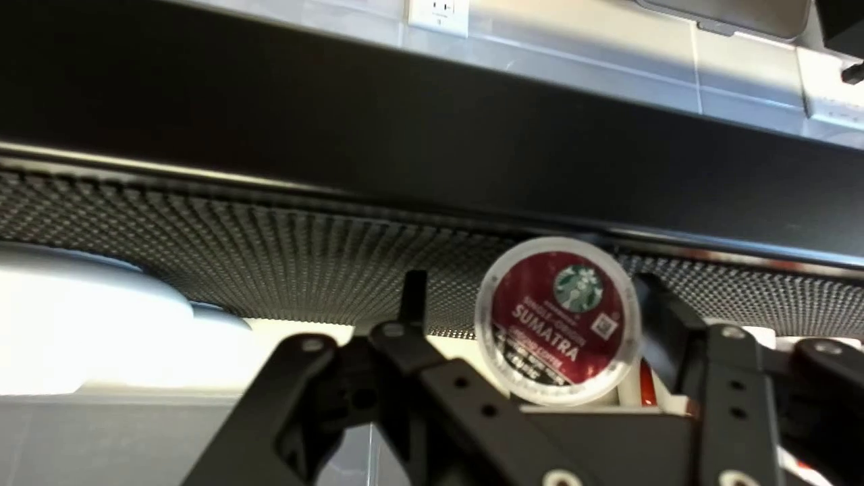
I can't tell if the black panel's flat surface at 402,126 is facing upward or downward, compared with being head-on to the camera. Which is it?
up
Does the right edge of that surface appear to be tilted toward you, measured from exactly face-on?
no
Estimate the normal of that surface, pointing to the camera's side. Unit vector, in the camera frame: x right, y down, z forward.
(0.27, -0.17, -0.95)
